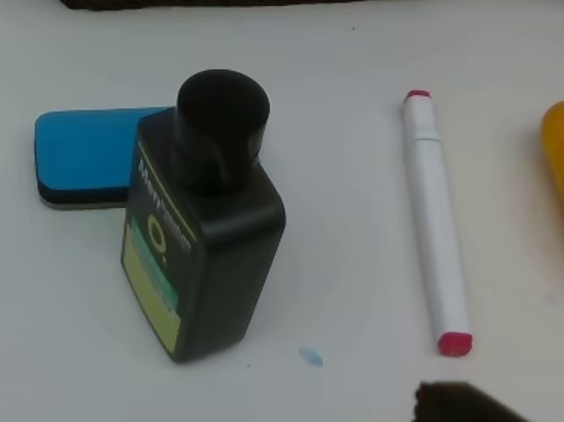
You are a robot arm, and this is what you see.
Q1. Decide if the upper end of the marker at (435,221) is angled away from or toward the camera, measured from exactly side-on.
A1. Away

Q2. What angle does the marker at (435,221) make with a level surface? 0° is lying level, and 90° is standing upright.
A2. 1 degree

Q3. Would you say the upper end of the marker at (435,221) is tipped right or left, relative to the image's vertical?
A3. Left

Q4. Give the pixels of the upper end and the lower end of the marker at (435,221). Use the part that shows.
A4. (415,90) and (455,356)

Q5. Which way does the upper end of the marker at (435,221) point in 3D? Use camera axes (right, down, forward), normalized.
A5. x=-0.02, y=-0.81, z=0.59

